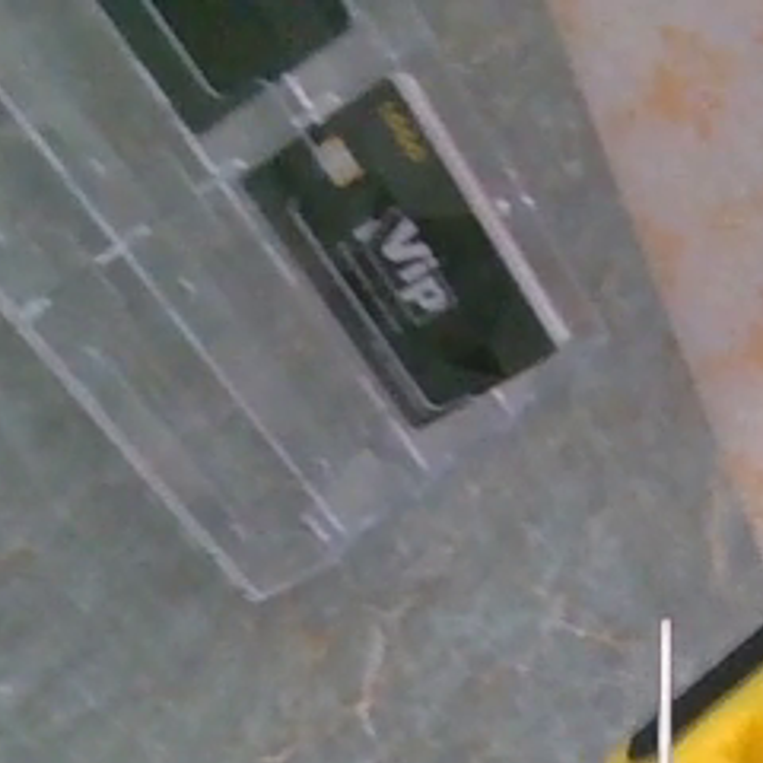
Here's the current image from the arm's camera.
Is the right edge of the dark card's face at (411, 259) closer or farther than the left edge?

Closer.

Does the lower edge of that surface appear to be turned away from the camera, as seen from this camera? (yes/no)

Yes.

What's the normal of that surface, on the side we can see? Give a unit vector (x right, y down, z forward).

[-0.21, 0.29, -0.93]

